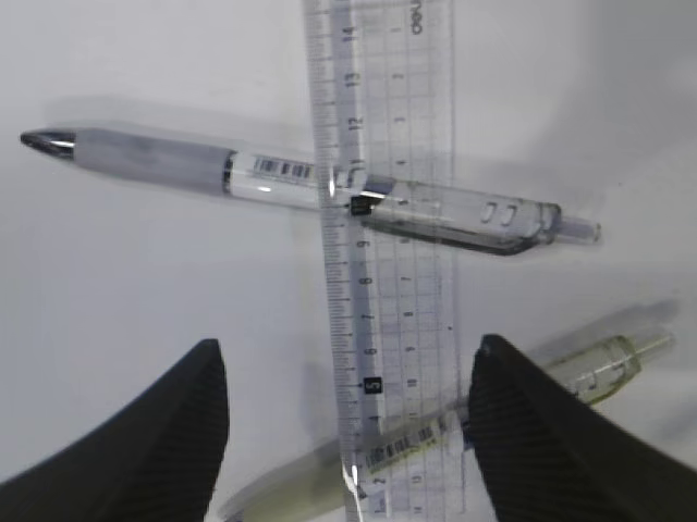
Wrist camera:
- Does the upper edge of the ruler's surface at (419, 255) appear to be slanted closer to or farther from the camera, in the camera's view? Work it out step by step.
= Normal (right, down, forward): (-0.06, 0.27, -0.96)
Result: closer to the camera
